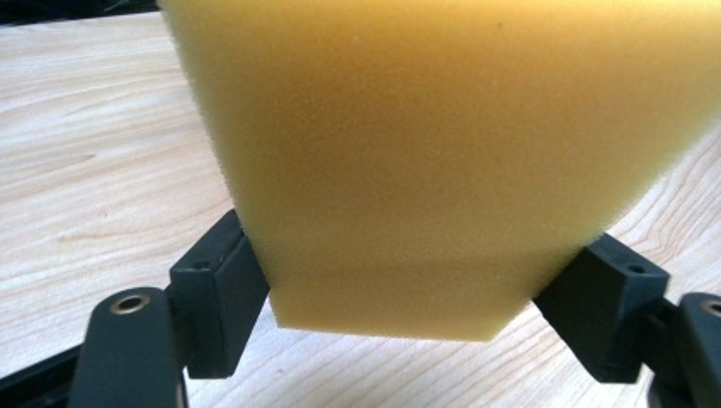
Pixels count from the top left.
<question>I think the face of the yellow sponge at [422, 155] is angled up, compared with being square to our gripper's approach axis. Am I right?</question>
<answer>No</answer>
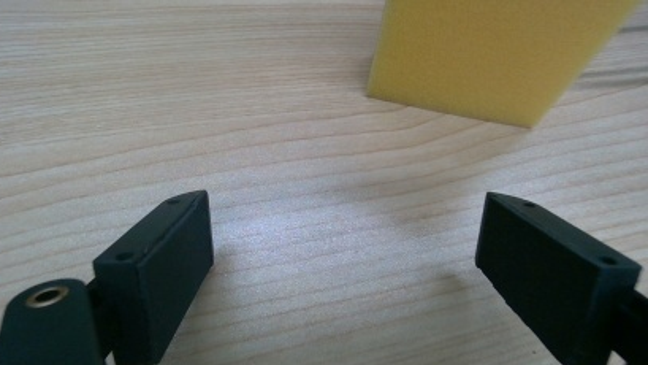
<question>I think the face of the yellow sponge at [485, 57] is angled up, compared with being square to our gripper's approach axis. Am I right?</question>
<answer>No</answer>
